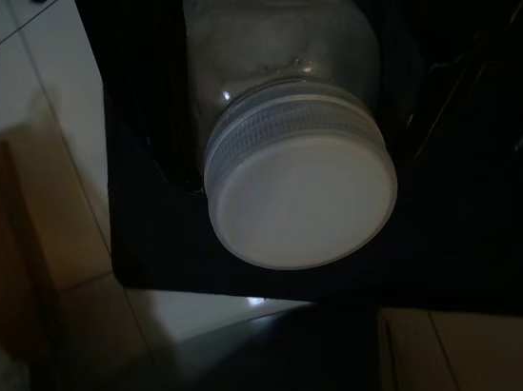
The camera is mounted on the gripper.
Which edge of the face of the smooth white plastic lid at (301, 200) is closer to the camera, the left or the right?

left

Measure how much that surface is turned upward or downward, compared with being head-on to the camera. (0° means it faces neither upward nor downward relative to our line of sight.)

down by 37°

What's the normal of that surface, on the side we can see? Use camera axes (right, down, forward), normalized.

[0.10, 0.59, -0.80]

